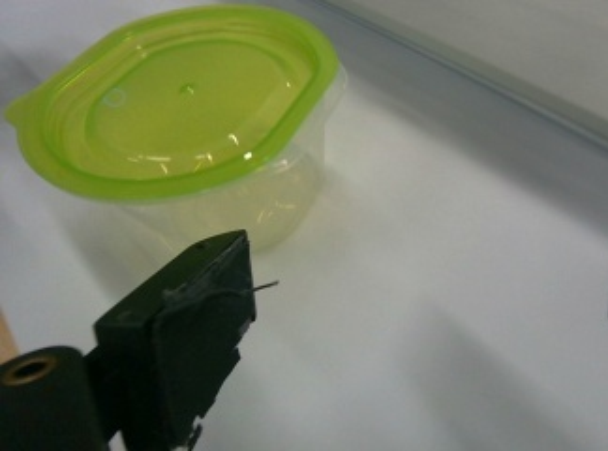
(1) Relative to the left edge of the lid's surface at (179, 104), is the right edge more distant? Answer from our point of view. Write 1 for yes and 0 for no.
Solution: 0
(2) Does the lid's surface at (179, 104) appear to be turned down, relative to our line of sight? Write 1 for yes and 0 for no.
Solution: 0
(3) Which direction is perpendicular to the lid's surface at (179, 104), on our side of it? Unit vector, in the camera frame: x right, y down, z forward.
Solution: (-0.20, -0.53, -0.83)
